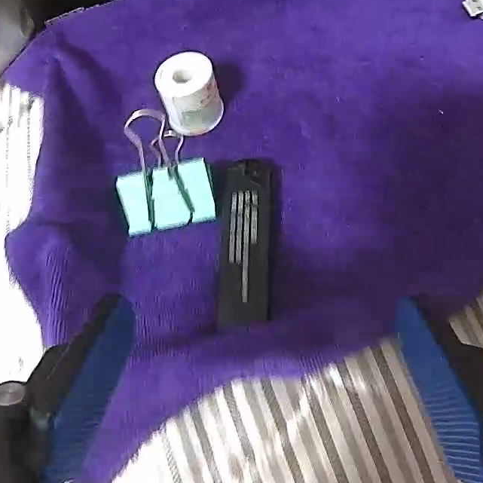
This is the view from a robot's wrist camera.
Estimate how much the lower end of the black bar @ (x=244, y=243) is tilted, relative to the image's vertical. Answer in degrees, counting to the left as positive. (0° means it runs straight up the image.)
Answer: 1
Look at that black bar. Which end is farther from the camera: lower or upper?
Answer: Upper
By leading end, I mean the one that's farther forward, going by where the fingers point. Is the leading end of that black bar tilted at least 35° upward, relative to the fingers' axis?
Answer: Yes
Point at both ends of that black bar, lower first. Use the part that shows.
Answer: (x=243, y=328) and (x=246, y=159)
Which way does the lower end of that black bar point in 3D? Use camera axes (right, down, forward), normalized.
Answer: x=-0.02, y=0.91, z=-0.40
